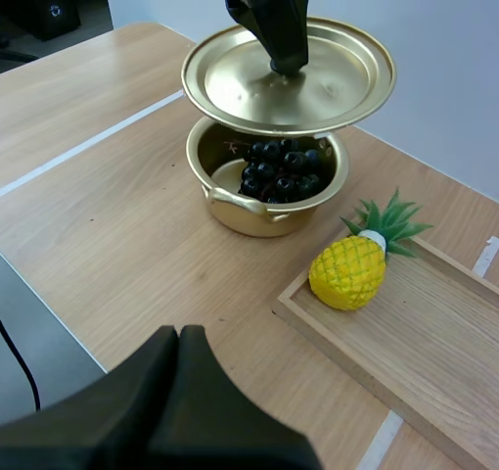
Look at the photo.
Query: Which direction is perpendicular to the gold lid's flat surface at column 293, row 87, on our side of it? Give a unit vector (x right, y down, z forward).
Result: (0.00, -0.50, -0.87)
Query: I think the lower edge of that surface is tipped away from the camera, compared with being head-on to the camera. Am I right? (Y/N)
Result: N
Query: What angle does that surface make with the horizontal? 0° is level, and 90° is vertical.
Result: 9°
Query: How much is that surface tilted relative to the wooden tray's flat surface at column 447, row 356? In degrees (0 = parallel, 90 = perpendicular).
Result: 9°
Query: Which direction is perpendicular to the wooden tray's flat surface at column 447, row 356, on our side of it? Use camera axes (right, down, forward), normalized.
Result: (0.11, -0.60, -0.79)
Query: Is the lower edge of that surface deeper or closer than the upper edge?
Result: closer
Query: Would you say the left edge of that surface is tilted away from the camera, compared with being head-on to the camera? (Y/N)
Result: N
